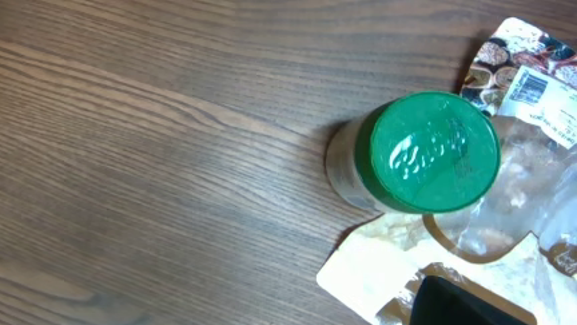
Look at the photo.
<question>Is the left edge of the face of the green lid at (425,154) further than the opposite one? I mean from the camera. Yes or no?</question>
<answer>No.</answer>
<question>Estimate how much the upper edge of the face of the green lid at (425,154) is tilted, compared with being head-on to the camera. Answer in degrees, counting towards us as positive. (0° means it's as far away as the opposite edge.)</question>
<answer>-8</answer>
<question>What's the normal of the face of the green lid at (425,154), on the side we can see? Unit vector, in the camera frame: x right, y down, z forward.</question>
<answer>(0.21, -0.10, -0.97)</answer>
